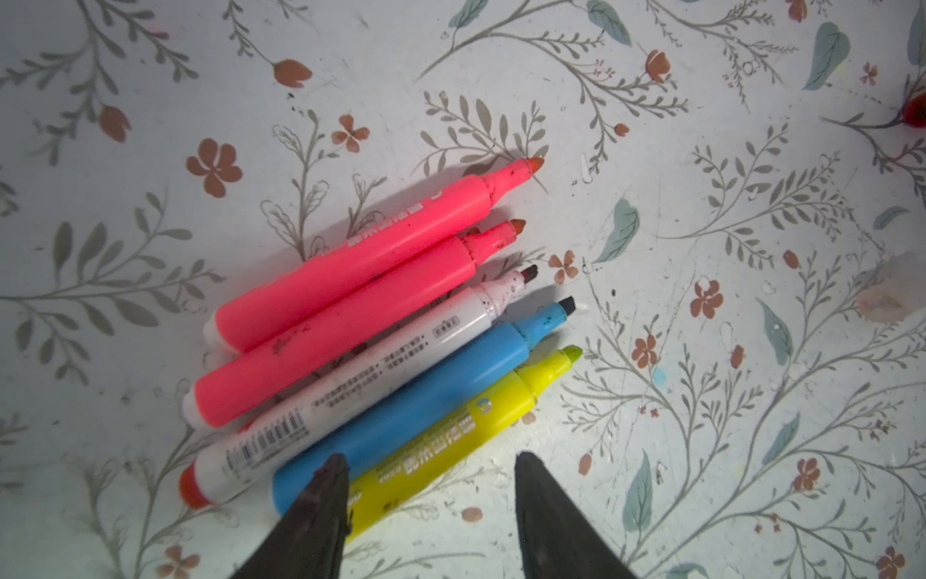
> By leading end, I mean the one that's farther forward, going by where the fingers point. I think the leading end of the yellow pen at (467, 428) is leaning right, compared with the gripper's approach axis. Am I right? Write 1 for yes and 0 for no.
1
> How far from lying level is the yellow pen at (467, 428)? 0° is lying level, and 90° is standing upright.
2 degrees.
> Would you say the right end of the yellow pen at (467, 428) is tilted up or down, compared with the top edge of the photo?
Up.
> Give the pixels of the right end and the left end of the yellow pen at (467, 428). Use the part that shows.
(579, 347) and (339, 521)
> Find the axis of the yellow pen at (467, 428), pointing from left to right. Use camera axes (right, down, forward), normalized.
x=0.83, y=-0.50, z=0.22
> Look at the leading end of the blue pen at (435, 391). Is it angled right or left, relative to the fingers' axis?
Right.
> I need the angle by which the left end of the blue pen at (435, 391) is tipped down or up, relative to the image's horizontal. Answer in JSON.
{"direction": "down", "degrees": 32}
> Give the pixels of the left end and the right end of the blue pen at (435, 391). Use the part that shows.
(269, 495) and (575, 302)
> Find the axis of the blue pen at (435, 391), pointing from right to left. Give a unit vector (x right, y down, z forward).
x=-0.86, y=0.48, z=-0.18
